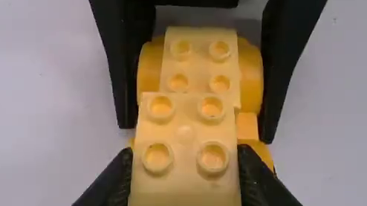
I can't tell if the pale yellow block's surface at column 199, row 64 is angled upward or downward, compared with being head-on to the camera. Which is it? Upward.
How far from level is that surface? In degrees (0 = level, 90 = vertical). 2°.
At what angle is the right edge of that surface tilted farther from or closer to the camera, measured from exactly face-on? 0°.
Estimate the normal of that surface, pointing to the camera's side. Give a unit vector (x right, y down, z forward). (-0.05, -0.44, -0.89)
